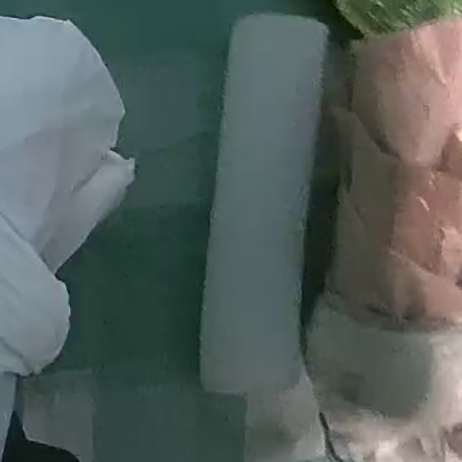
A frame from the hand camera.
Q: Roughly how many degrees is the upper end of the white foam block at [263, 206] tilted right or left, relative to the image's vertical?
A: Right by 5°
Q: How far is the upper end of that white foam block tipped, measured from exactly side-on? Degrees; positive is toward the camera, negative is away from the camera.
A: 1
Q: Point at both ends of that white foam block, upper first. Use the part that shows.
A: [272, 14] and [236, 395]
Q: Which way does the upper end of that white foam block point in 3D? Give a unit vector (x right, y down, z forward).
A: [0.11, -0.99, -0.05]
